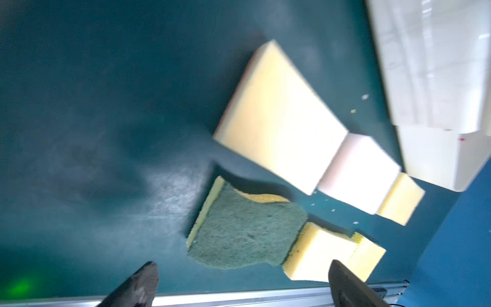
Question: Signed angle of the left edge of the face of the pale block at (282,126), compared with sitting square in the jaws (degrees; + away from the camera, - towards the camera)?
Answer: -24

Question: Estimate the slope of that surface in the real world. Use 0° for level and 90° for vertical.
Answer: 0°

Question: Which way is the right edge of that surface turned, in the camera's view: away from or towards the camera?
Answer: away

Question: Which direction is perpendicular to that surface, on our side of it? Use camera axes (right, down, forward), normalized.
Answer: (0.43, 0.30, -0.85)

